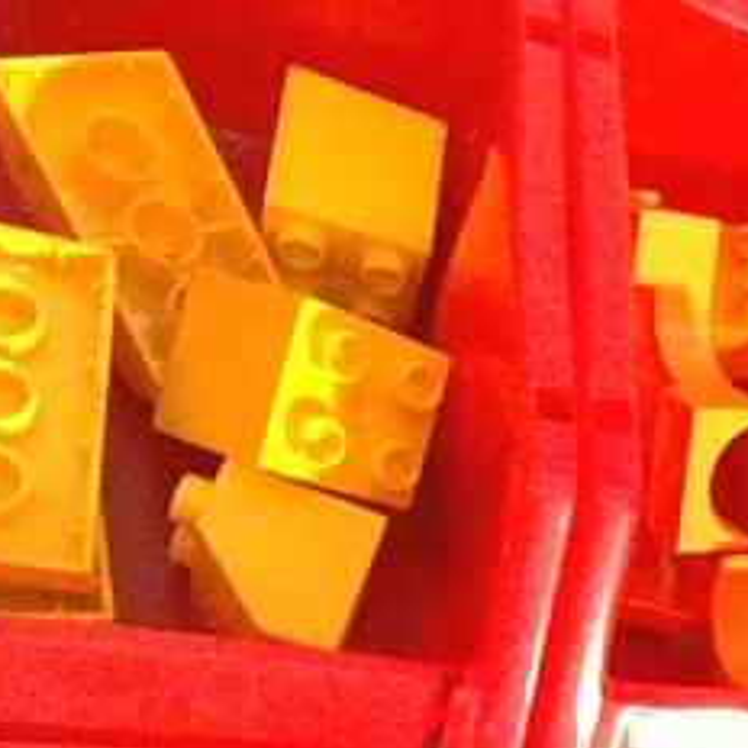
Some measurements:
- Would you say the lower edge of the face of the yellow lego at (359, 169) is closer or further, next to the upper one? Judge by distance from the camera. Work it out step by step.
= Normal (right, down, forward): (0.18, -0.55, -0.82)
Result: closer
